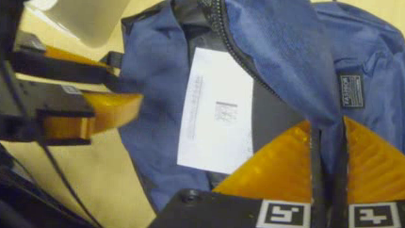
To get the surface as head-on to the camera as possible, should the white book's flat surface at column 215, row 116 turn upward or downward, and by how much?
Turn it down by 3°
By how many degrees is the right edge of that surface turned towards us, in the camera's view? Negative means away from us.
10
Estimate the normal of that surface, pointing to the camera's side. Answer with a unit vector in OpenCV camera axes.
[-0.22, -0.06, -0.97]
